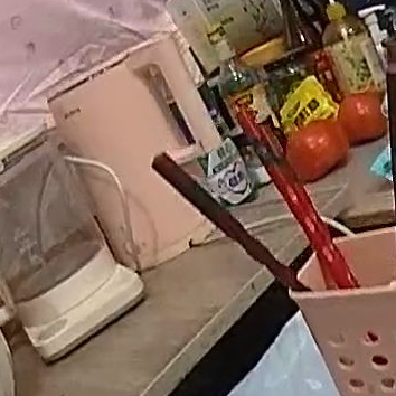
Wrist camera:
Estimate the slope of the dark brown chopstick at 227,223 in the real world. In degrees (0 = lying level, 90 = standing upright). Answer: 69°
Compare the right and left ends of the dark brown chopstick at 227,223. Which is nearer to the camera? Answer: left
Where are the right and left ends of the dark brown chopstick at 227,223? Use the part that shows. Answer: 300,290 and 155,155
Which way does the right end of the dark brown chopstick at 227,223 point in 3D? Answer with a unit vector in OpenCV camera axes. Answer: [0.70, 0.65, 0.30]
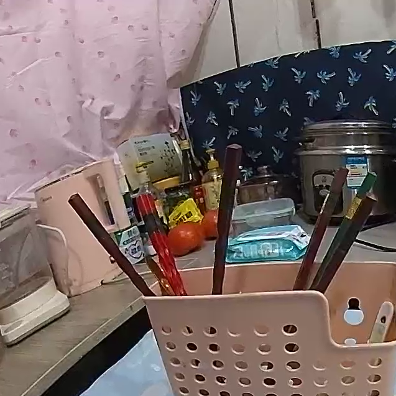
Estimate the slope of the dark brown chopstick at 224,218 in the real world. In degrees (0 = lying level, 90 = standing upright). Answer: 71°
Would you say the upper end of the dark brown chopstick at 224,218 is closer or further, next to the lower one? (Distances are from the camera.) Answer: closer
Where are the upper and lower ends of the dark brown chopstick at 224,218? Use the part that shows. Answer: 235,144 and 217,294
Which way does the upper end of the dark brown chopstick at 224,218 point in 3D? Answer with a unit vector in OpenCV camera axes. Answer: [0.05, -0.94, -0.33]
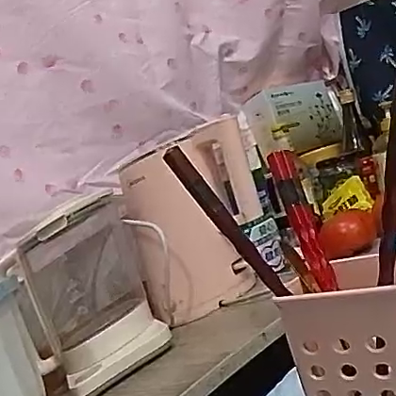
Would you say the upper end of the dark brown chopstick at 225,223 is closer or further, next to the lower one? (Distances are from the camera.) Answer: closer
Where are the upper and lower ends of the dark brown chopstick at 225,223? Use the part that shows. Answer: 168,149 and 285,298
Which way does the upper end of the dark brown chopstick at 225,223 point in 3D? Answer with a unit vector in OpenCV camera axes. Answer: [-0.63, -0.76, -0.14]
